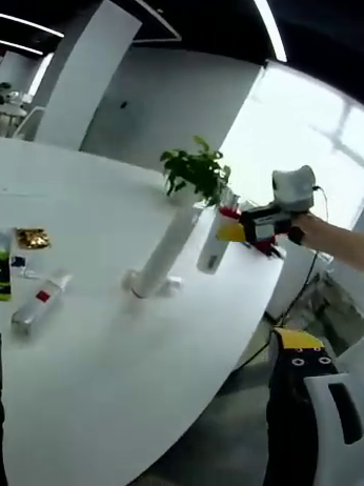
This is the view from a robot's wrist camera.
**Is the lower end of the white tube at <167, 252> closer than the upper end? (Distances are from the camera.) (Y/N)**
N

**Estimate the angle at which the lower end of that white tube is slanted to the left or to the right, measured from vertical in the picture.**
To the left by 31 degrees

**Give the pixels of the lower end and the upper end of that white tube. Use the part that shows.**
<139, 297> and <193, 205>

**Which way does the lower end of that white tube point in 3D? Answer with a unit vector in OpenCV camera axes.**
[-0.49, 0.82, 0.30]

